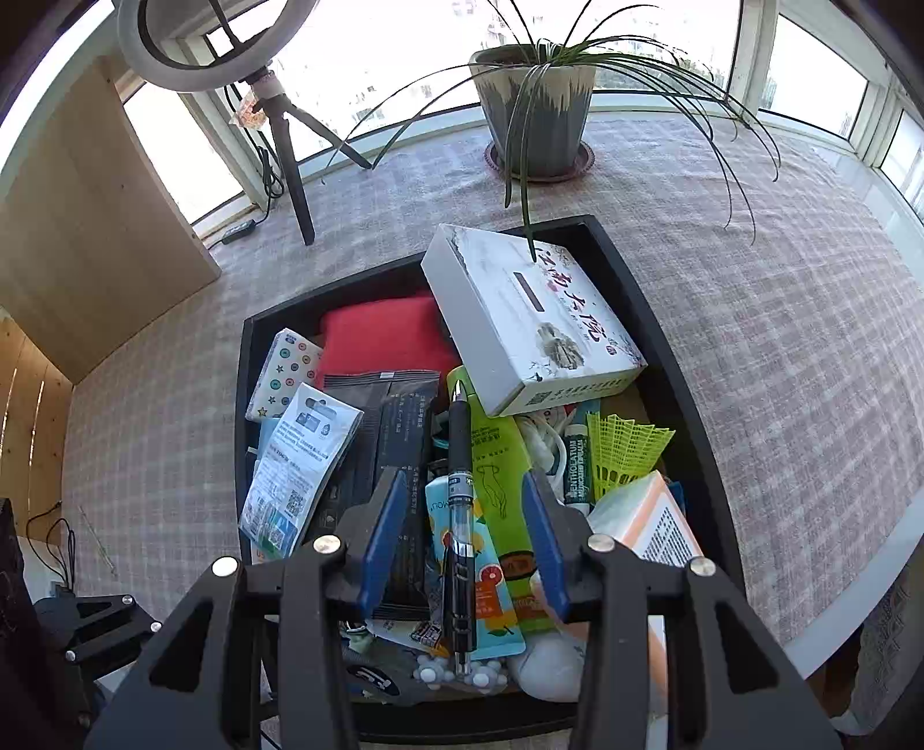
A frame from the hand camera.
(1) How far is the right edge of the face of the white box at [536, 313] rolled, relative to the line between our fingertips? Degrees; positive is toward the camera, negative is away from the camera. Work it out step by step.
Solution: Normal (right, down, forward): (0.39, -0.54, -0.74)
Line between the fingertips: (1.00, 0.00, 0.00)
Result: -23
